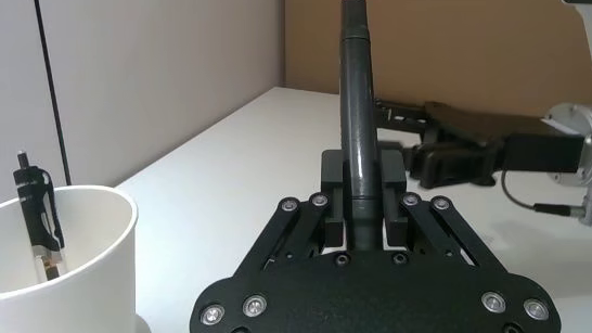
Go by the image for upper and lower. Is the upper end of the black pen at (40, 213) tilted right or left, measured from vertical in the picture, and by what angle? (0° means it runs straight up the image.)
15° left

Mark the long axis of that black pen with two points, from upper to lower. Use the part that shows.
(23, 151) and (57, 277)

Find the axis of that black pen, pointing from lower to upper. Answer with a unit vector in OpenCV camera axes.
[-0.32, -0.94, -0.07]

